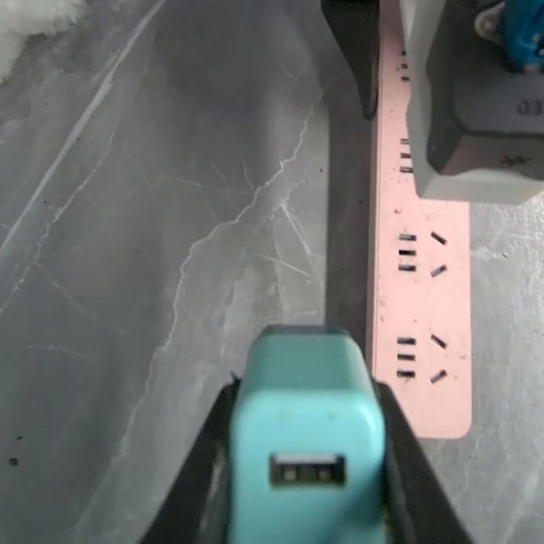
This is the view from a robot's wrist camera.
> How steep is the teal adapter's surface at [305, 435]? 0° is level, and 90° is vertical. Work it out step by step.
Normal (right, down, forward): (-0.05, 0.22, -0.98)
Up: (-0.11, 0.02, -0.99)
Result: 12°
